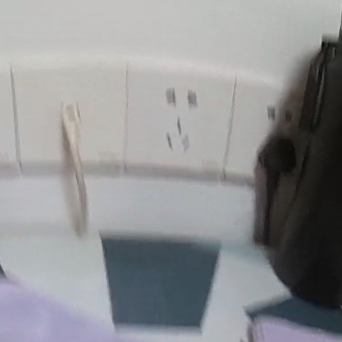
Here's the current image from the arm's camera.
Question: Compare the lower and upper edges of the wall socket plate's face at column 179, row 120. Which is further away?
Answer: Lower.

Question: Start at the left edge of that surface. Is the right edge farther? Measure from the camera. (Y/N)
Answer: Y

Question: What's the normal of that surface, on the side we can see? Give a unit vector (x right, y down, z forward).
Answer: x=0.16, y=0.28, z=-0.95

